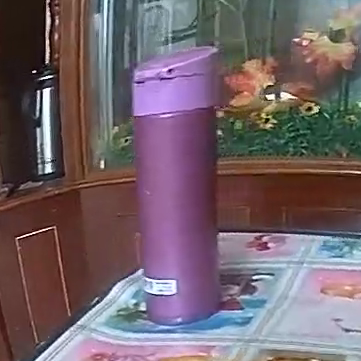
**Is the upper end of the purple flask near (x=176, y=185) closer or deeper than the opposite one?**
closer

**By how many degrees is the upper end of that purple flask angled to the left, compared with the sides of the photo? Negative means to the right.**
4

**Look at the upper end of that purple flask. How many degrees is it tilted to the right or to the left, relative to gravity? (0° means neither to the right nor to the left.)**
to the left by 2°

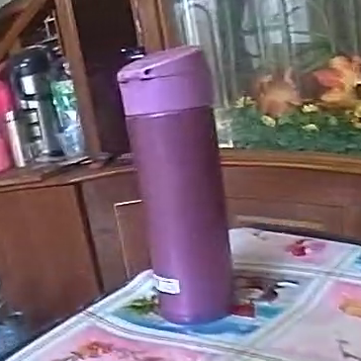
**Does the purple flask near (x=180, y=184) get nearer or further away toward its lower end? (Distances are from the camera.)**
further away

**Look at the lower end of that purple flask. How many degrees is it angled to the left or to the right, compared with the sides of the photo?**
to the right by 8°

